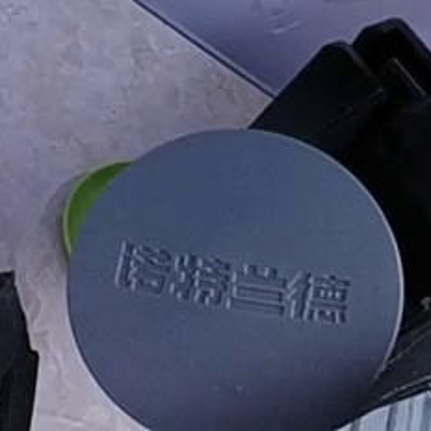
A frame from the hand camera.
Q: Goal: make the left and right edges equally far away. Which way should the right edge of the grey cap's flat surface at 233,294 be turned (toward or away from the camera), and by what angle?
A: Turn it away from the camera by 4 deg.
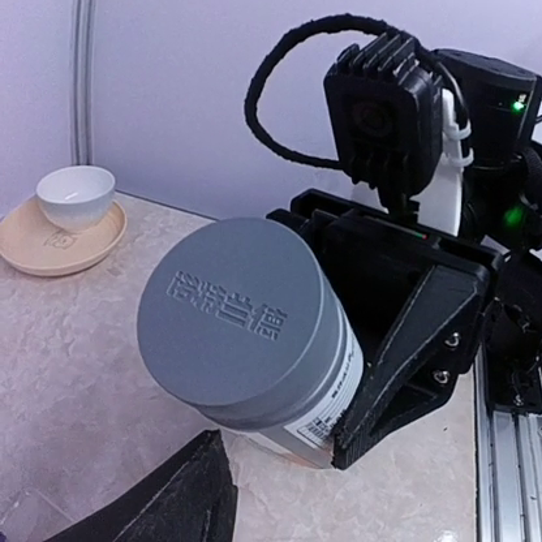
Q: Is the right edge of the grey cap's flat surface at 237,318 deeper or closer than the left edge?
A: Closer.
